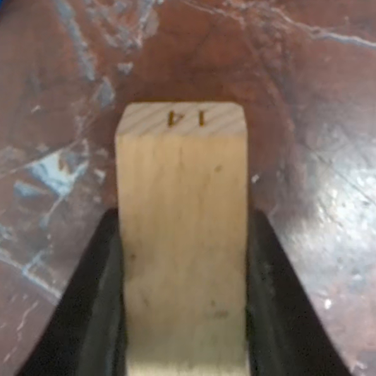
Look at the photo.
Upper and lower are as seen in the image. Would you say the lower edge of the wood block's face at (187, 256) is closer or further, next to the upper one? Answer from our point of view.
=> further
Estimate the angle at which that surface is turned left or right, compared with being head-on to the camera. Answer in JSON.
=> {"direction": "left", "degrees": 3}
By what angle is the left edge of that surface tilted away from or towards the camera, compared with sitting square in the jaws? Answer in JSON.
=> {"direction": "away", "degrees": 2}
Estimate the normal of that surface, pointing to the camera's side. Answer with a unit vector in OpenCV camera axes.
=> x=-0.04, y=0.44, z=-0.90
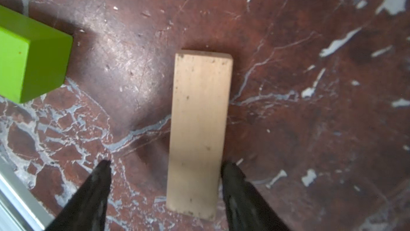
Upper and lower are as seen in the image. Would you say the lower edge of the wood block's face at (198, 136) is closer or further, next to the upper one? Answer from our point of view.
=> further
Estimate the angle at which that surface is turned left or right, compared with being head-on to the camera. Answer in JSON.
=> {"direction": "left", "degrees": 5}
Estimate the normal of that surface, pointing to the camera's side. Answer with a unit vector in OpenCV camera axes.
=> x=-0.04, y=0.42, z=-0.91
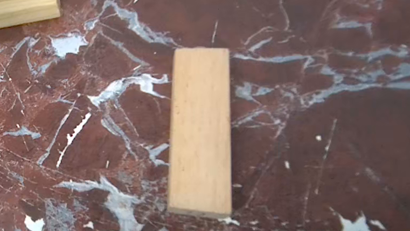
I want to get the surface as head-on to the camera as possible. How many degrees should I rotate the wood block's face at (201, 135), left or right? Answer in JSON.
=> {"turn": "left", "degrees": 9}
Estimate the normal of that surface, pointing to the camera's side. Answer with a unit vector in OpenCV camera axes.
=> x=0.14, y=-0.38, z=-0.91
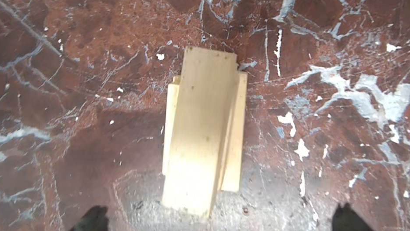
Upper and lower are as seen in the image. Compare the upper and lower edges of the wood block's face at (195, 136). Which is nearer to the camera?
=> upper
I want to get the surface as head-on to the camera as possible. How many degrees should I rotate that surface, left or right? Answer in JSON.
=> {"turn": "right", "degrees": 12}
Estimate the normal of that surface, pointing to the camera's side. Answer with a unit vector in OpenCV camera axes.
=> x=-0.17, y=0.20, z=-0.97
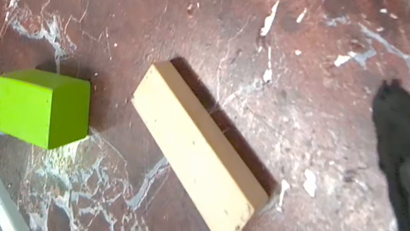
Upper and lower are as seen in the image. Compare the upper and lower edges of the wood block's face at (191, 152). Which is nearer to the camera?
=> upper
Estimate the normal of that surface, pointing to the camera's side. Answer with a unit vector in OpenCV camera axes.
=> x=-0.56, y=0.20, z=-0.81
